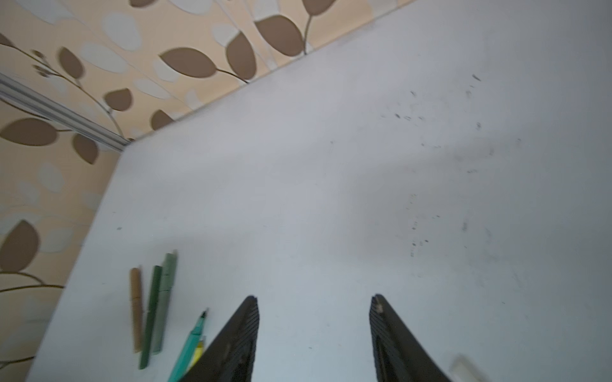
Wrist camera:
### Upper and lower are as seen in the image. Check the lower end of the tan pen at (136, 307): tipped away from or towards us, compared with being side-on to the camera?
towards us

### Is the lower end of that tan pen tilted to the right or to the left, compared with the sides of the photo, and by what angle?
2 degrees to the right

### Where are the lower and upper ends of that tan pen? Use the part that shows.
(138, 352) and (135, 267)

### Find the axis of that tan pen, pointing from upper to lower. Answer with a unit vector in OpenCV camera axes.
[0.49, 0.66, -0.57]

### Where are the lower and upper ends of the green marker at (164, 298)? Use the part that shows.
(154, 354) and (171, 251)

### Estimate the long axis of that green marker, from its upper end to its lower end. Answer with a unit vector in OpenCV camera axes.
[0.11, 0.89, -0.44]

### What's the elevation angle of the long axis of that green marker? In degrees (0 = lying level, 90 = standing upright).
2 degrees

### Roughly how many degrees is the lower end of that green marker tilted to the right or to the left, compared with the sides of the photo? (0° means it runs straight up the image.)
9 degrees to the left

